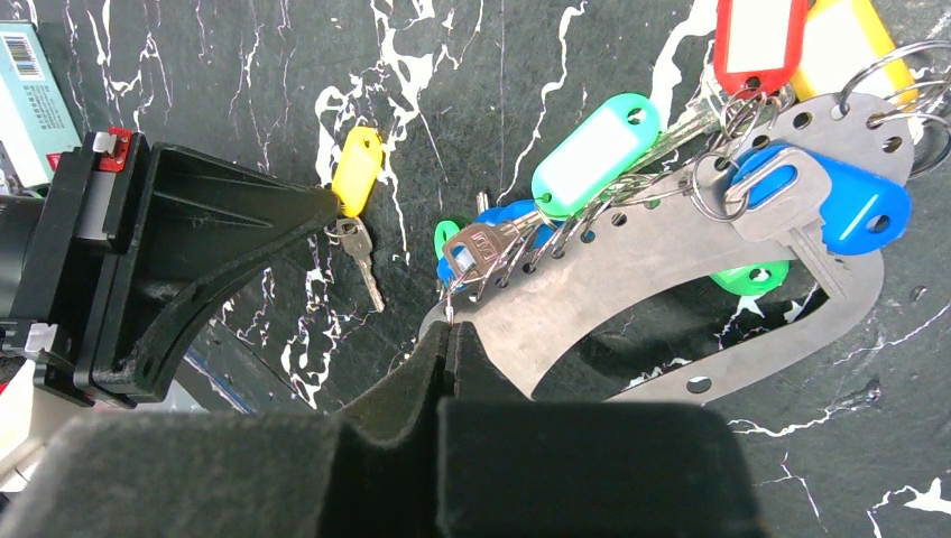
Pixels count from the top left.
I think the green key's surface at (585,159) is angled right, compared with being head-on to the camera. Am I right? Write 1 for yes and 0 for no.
0
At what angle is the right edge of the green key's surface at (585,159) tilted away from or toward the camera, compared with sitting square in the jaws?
26 deg toward the camera
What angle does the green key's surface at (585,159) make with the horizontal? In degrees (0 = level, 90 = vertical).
20 deg
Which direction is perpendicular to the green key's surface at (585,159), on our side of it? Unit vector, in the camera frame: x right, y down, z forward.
x=-0.42, y=0.04, z=-0.90
